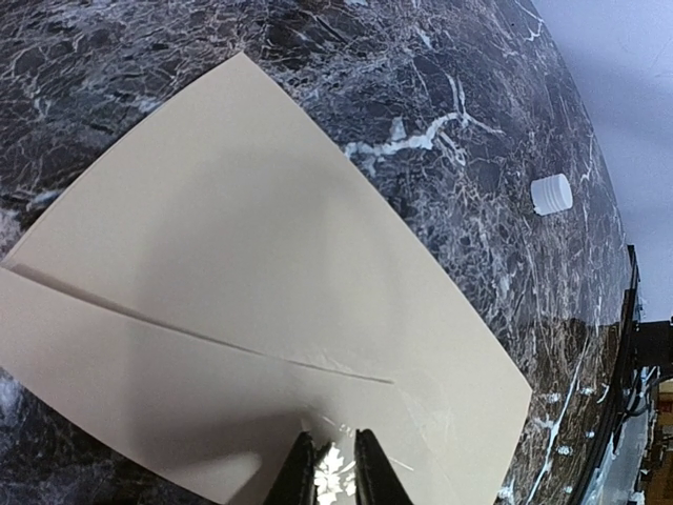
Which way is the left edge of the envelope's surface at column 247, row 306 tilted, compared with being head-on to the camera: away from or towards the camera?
Towards.
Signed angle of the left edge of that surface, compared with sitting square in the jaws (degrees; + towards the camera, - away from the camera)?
35
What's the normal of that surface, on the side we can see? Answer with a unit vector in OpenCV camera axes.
[0.58, -0.14, -0.80]
